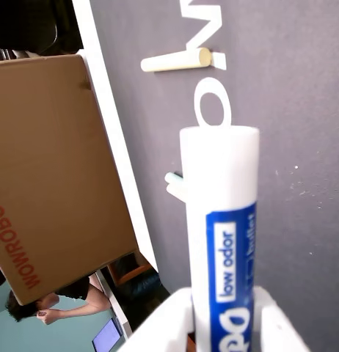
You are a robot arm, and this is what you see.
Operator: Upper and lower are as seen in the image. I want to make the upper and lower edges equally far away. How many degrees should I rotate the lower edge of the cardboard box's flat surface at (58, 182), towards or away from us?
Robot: turn it 15° towards us
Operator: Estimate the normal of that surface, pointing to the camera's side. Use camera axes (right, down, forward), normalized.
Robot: [0.45, 0.24, -0.86]
